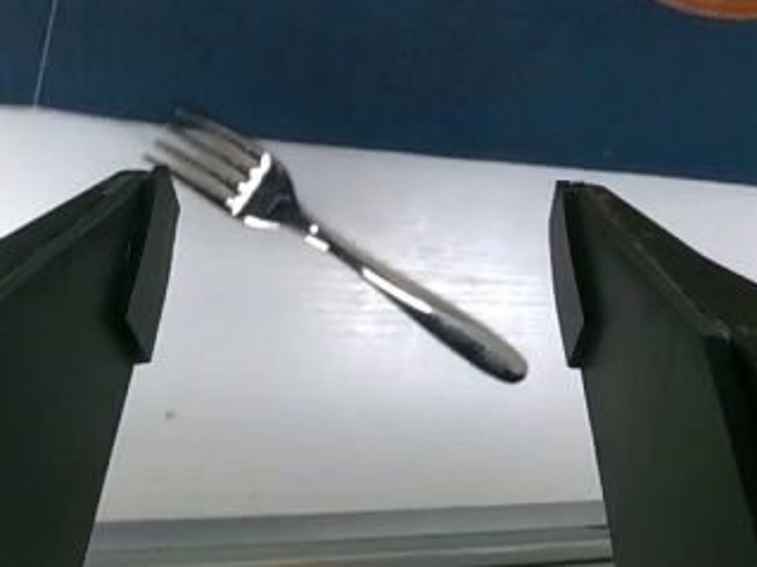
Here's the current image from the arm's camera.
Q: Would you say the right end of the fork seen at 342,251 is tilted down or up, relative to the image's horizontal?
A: down
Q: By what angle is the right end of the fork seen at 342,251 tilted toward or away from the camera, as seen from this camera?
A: 28 deg away
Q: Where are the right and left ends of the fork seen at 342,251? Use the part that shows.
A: 524,377 and 165,128
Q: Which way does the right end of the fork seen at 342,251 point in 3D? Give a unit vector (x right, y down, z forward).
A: [0.72, 0.49, 0.49]
